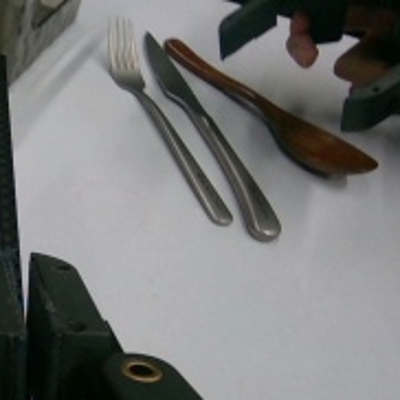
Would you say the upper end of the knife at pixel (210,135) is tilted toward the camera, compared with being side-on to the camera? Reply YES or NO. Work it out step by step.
Ends: upper (143,36); lower (278,236)
Axis, lower to upper (right, down, forward): [-0.39, -0.72, 0.58]
Result: NO
